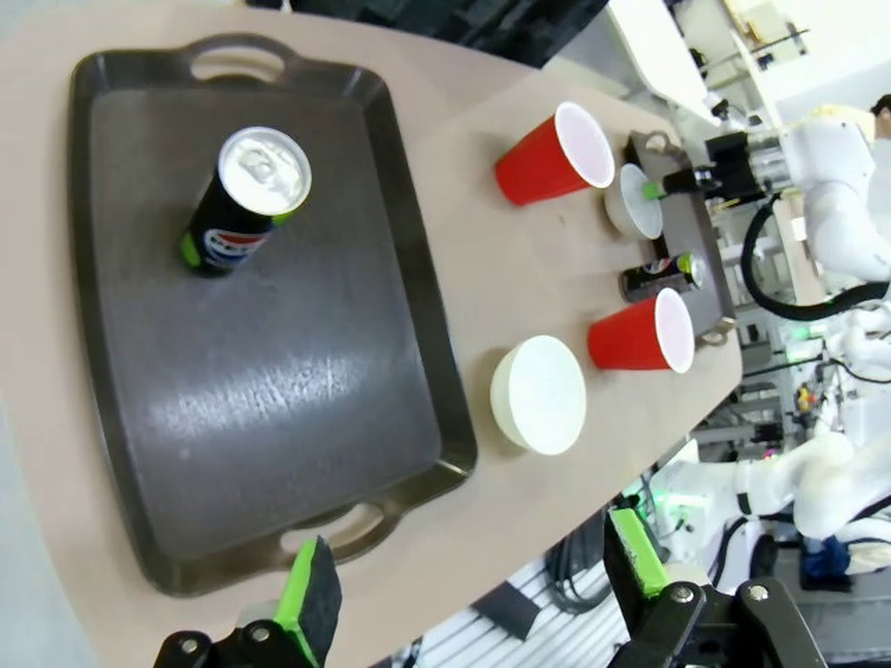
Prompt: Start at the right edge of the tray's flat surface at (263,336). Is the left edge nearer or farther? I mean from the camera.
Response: nearer

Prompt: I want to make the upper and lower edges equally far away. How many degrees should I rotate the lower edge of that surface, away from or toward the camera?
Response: turn it away from the camera by 10°

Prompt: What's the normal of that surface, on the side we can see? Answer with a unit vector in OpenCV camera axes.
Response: [0.63, -0.17, -0.76]

